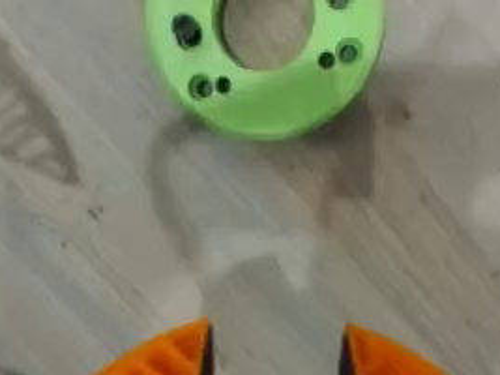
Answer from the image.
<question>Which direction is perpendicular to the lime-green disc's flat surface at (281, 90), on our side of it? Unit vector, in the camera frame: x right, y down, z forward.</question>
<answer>(-0.09, 0.15, -0.98)</answer>
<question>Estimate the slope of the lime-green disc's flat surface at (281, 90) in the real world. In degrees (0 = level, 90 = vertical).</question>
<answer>1 degree</answer>
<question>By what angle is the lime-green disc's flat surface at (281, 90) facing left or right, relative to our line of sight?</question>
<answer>left by 3 degrees</answer>
